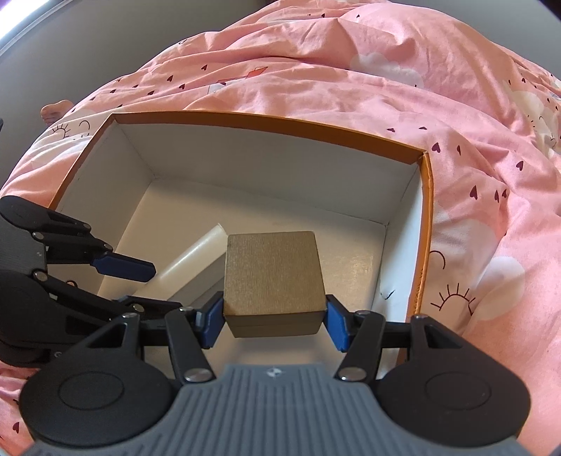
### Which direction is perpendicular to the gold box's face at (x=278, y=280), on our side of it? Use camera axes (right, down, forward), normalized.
x=0.00, y=-0.63, z=-0.77

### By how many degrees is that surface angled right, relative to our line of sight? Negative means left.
0

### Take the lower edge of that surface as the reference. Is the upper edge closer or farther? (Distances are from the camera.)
Farther

